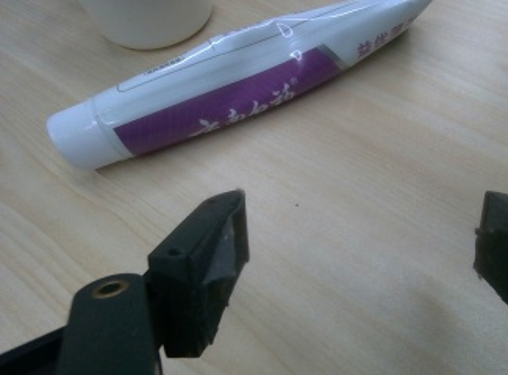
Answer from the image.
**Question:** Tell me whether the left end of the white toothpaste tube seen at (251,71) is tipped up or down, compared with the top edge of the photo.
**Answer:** Down

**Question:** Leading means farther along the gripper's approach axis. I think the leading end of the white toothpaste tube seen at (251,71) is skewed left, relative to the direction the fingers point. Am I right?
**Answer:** No

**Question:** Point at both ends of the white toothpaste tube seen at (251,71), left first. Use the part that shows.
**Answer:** (57,147) and (431,2)

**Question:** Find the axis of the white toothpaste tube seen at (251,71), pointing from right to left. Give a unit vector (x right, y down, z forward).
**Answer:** x=-0.91, y=0.42, z=0.02

